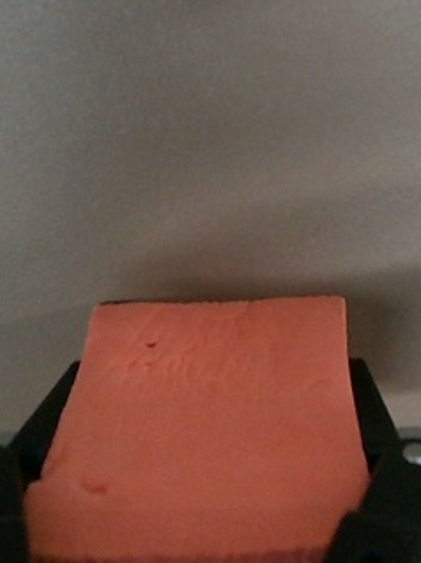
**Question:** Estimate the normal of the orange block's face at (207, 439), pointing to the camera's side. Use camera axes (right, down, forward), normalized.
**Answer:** [-0.06, -0.78, -0.63]

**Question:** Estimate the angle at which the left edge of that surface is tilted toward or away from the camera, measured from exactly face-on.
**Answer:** 5 deg away

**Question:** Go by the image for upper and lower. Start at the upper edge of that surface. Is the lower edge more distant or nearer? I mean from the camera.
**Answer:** nearer

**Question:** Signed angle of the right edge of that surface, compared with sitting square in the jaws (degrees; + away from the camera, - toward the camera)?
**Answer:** -1

